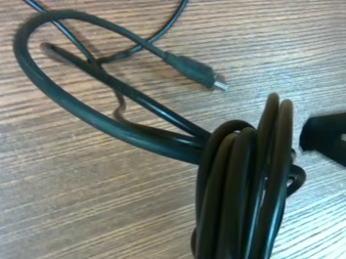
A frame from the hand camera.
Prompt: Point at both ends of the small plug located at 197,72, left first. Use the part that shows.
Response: 166,55 and 227,88

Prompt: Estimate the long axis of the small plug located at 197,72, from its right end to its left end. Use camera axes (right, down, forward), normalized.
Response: x=-0.88, y=-0.36, z=-0.31

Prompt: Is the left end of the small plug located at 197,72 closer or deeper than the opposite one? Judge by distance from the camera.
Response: Closer.

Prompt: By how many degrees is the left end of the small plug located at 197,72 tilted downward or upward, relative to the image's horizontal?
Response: Up by 28 degrees.

